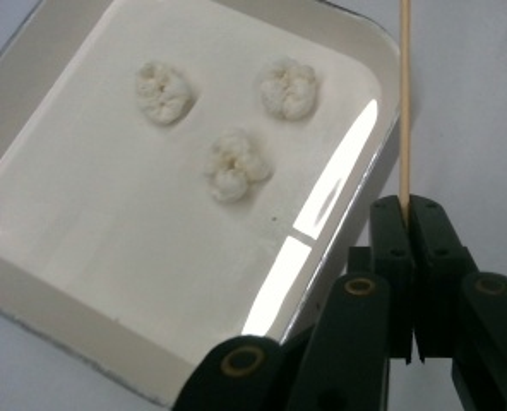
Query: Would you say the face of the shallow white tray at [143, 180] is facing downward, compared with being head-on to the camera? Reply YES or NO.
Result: NO
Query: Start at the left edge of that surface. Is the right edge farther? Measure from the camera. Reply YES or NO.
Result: NO
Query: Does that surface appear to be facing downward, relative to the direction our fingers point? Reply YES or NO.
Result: NO
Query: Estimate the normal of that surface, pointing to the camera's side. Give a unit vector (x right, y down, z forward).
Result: [-0.32, -0.19, -0.93]
